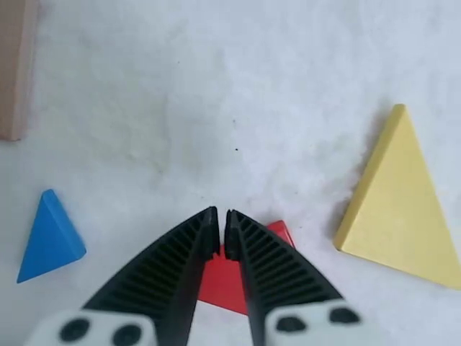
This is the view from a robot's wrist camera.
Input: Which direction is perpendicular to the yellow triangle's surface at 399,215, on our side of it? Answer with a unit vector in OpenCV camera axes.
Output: x=0.01, y=0.25, z=-0.97
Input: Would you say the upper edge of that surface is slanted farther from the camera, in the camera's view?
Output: No
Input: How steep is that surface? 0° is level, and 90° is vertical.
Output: 1°
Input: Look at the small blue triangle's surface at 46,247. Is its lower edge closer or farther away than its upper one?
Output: Farther away
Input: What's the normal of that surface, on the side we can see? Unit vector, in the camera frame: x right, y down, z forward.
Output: x=-0.02, y=0.24, z=-0.97
